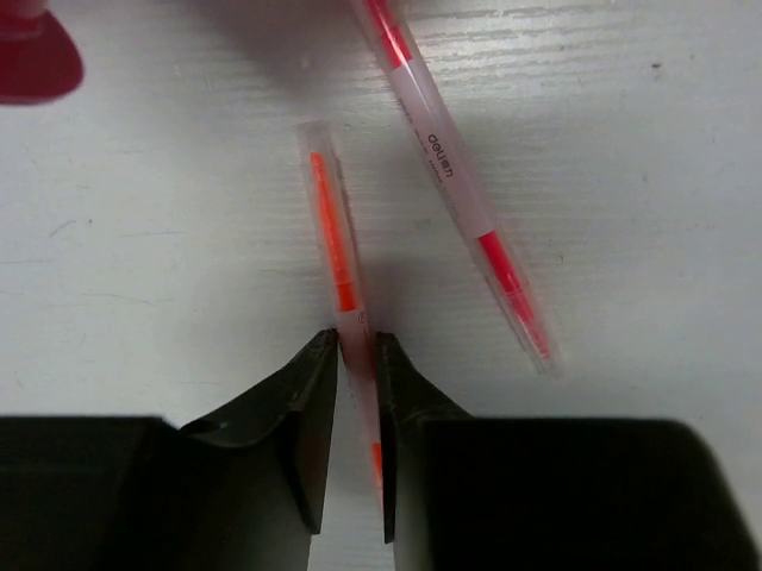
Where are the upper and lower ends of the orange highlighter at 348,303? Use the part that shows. 312,122 and 385,487
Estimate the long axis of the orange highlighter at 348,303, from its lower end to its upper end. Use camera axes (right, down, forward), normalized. (-0.16, -0.93, -0.32)
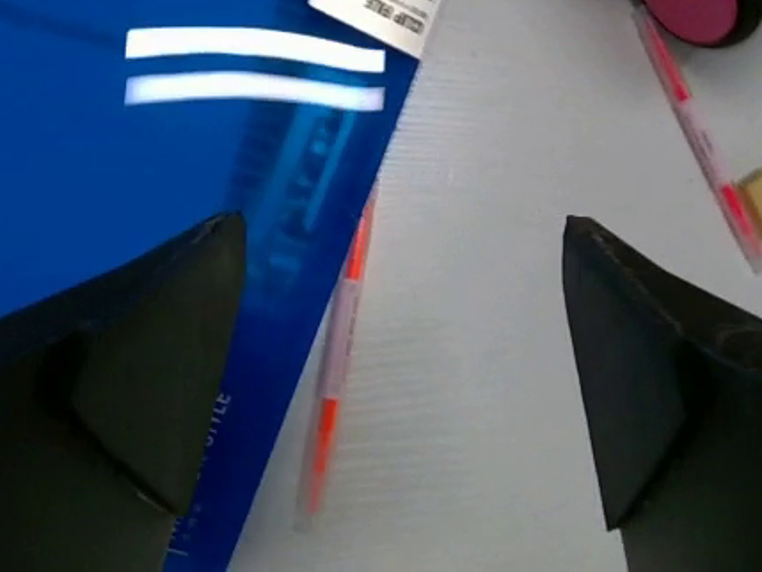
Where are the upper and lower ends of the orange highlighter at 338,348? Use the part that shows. 367,193 and 305,523
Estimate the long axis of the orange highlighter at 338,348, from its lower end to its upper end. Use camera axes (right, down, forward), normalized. (0.18, -0.98, -0.02)
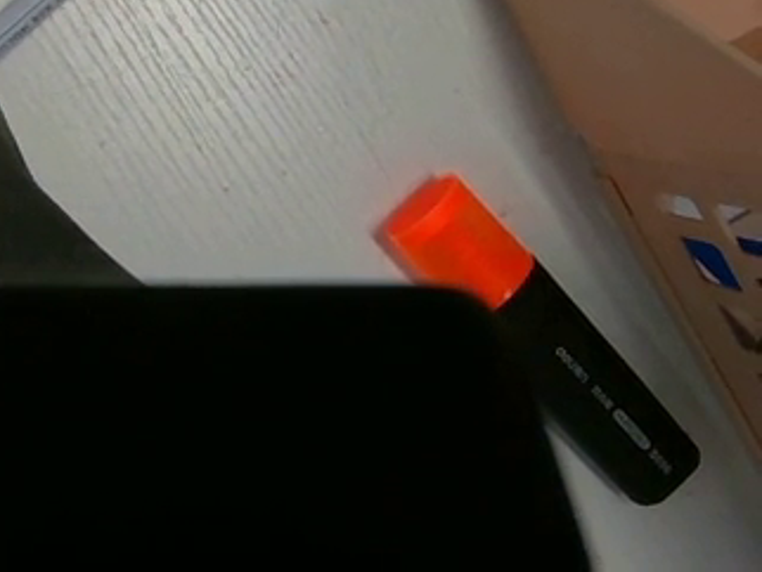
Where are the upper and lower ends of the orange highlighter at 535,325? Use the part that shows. 417,190 and 680,488
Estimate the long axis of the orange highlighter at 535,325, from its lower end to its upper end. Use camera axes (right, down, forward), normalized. (-0.59, -0.70, -0.41)
